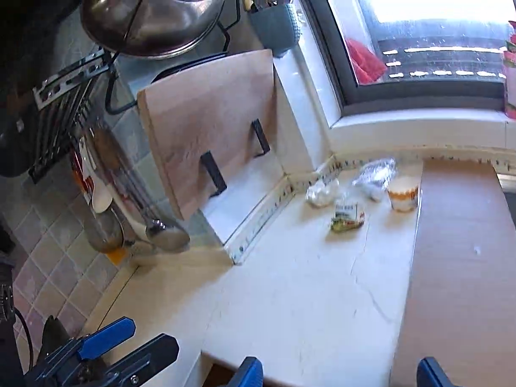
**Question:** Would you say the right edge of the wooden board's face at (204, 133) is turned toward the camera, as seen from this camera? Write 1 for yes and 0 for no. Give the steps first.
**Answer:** Normal (right, down, forward): (0.84, 0.20, -0.50)
Result: 0

